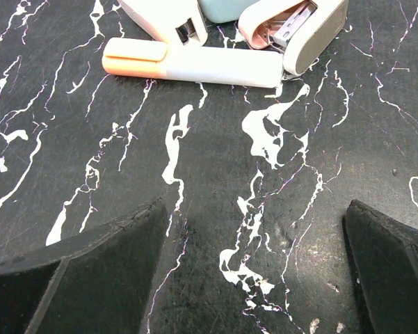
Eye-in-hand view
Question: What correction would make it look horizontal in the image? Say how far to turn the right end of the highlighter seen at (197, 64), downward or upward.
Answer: Turn it upward by 5 degrees

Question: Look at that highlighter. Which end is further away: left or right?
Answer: The left end

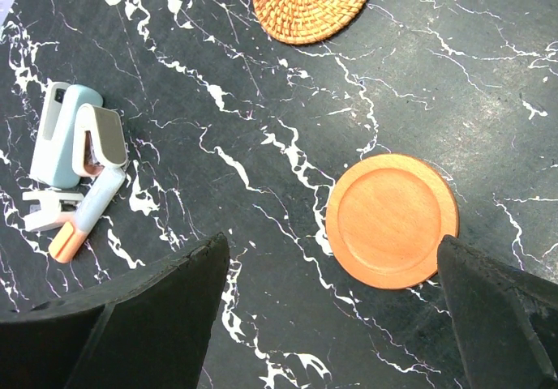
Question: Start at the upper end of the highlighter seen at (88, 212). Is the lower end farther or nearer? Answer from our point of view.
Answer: Farther

